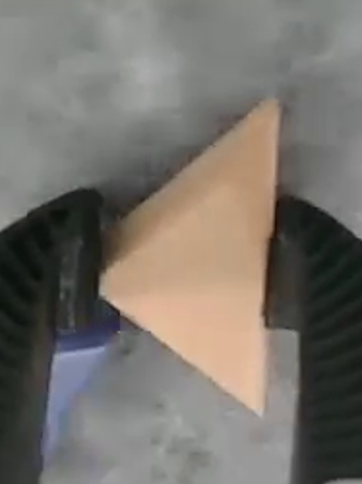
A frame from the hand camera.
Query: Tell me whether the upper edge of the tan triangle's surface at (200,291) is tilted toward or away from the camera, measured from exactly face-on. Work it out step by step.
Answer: Normal (right, down, forward): (0.03, 0.54, -0.84)
Result: toward
